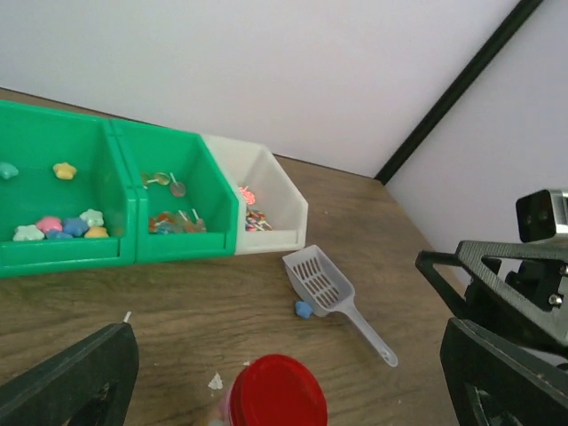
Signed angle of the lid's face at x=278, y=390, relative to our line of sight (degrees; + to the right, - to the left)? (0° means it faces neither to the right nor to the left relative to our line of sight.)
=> 30
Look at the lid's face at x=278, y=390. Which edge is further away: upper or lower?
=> the upper edge
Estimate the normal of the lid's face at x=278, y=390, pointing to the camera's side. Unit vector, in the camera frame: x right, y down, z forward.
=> x=0.48, y=-0.68, z=-0.55
